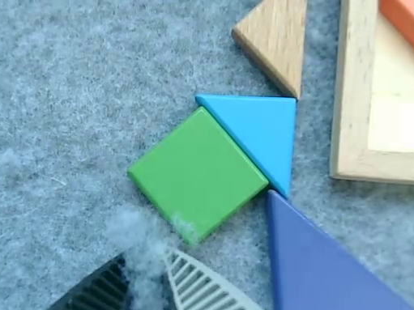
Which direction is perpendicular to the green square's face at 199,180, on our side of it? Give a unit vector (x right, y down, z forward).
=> x=0.02, y=-0.20, z=-0.98
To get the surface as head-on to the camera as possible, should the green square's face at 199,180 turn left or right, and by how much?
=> 0 degrees.
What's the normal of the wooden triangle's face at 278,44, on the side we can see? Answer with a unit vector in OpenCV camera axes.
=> x=-0.03, y=-0.11, z=-0.99
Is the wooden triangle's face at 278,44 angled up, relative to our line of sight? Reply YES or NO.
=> YES
